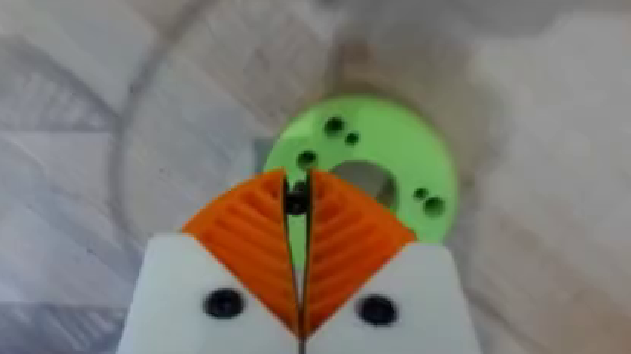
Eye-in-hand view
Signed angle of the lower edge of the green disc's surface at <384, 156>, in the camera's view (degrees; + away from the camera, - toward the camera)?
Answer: 16
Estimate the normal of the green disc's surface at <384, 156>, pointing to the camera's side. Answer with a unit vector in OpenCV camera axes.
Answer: x=-0.01, y=0.31, z=-0.95
